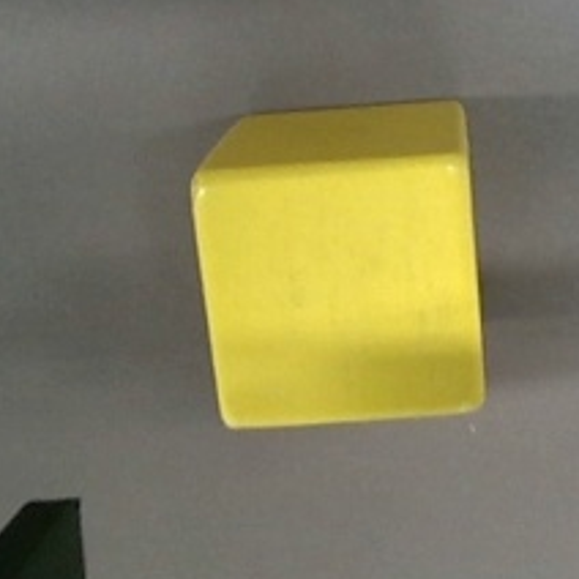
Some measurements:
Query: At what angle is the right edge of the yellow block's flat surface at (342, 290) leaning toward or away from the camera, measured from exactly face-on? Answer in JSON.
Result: {"direction": "toward", "degrees": 6}
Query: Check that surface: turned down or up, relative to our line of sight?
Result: down
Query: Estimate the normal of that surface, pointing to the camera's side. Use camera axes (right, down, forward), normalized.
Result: (-0.15, 0.34, -0.93)
